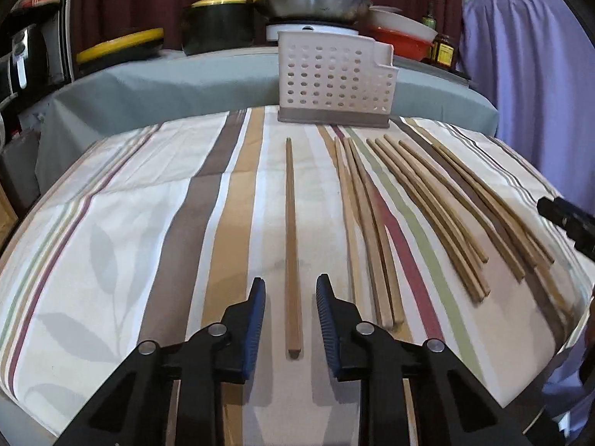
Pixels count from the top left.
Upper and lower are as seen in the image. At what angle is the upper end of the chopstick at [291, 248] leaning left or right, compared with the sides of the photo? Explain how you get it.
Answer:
Ends: upper [288, 137]; lower [294, 358]
Result: left by 1°
